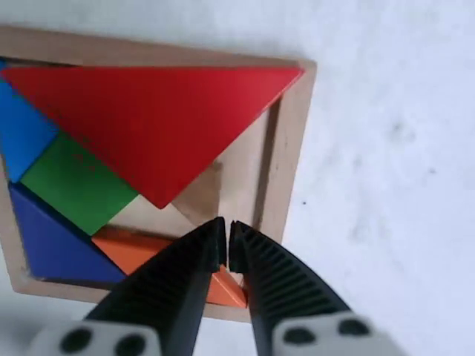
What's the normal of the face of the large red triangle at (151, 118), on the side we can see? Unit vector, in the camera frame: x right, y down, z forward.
x=-0.06, y=0.40, z=-0.91
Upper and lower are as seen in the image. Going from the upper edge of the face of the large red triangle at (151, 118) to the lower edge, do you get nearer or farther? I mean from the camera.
Farther
